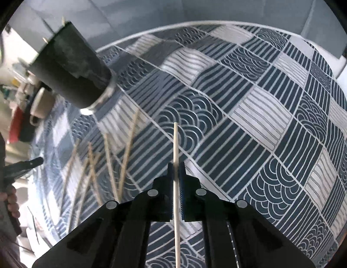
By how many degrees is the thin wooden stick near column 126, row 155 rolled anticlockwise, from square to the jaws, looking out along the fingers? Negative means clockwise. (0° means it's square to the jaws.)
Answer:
-10
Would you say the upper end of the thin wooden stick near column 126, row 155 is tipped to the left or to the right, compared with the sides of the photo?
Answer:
To the right.
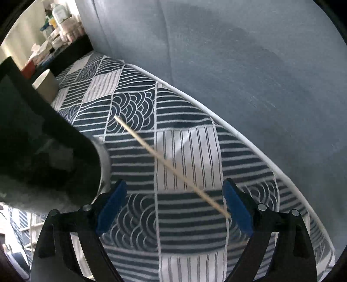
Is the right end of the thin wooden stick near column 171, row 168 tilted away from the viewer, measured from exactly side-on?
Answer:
No.
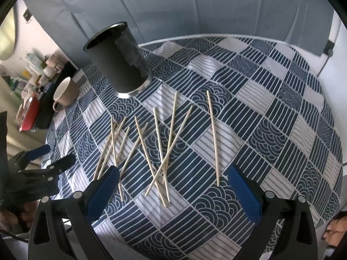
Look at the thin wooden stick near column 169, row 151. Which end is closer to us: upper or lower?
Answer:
The lower end.
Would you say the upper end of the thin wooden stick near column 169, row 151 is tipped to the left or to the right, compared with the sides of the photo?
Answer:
To the right.
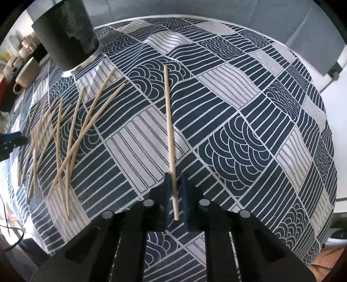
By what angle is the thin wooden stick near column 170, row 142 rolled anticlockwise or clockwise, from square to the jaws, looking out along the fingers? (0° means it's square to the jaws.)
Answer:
Anticlockwise by 5°.
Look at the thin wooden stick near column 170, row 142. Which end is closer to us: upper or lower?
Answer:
The lower end.
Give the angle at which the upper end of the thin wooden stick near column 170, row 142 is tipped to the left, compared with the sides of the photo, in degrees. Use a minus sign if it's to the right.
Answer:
4
